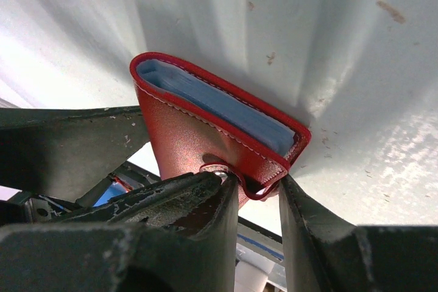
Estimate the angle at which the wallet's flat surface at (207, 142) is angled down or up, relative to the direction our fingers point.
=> down by 1 deg
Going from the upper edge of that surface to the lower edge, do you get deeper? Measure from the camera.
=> yes
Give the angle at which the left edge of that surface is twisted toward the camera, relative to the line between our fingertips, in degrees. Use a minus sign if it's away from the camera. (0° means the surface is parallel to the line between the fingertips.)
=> -23
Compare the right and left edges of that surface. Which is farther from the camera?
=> left
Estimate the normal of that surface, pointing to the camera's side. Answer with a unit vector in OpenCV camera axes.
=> [-0.47, 0.72, -0.51]
